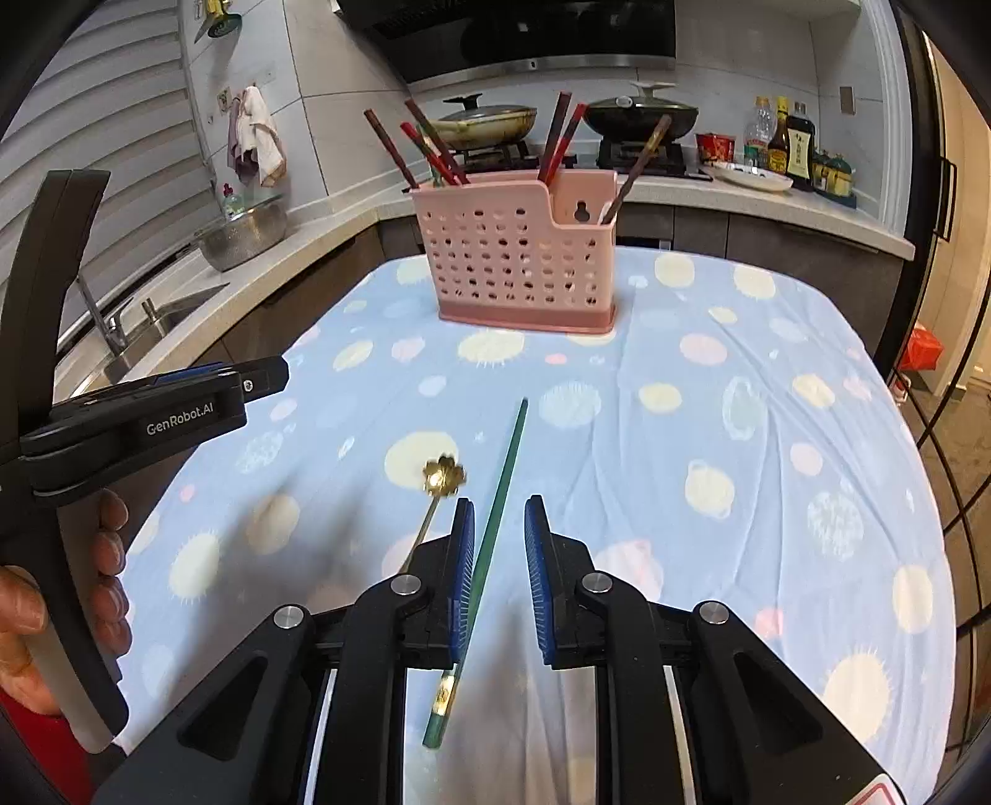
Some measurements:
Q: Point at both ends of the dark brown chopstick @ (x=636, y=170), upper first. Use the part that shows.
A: (x=669, y=115) and (x=603, y=226)
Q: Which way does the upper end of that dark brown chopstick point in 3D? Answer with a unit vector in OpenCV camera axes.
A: x=0.41, y=-0.71, z=-0.58
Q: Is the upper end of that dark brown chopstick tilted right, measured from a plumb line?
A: yes
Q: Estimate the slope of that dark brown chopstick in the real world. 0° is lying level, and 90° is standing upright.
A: 58°
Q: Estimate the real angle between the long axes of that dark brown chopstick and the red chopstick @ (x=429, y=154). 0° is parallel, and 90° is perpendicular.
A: 58°
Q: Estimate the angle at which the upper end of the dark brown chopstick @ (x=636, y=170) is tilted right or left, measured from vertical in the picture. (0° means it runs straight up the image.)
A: right by 31°
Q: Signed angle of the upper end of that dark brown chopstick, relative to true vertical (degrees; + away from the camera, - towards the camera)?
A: 14
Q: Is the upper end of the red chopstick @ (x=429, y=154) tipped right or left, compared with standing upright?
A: left
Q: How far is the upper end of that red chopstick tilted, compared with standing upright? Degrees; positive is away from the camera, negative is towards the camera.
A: 5
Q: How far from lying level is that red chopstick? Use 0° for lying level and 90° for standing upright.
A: 64°
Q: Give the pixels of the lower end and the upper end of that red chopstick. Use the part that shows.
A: (x=456, y=187) and (x=402, y=122)
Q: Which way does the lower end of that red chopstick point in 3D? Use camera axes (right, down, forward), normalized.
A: x=0.57, y=0.62, z=0.55
